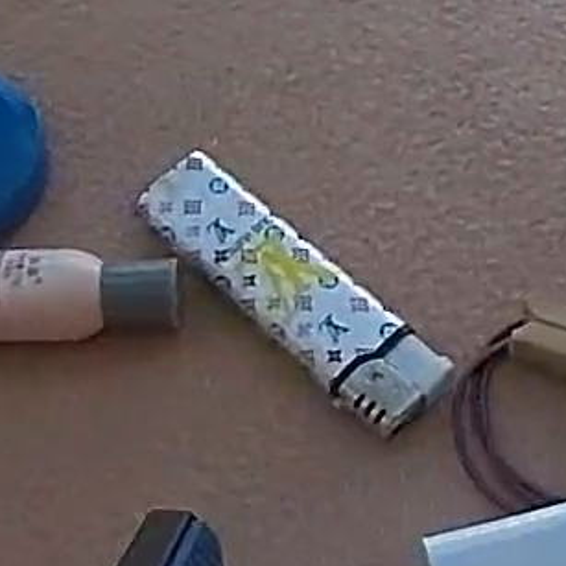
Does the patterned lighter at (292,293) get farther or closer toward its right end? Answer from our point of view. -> closer
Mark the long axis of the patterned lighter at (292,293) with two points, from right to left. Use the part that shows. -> (427,410) and (158,174)
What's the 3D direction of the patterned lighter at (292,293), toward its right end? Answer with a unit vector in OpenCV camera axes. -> [0.71, 0.62, -0.33]
